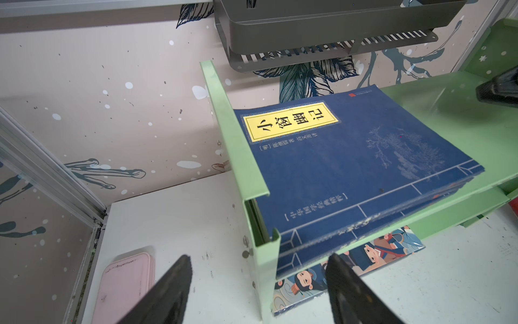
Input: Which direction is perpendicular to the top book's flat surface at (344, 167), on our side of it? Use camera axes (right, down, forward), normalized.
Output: x=0.03, y=-0.63, z=-0.78
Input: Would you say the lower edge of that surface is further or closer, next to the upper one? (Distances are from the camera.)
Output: Closer.
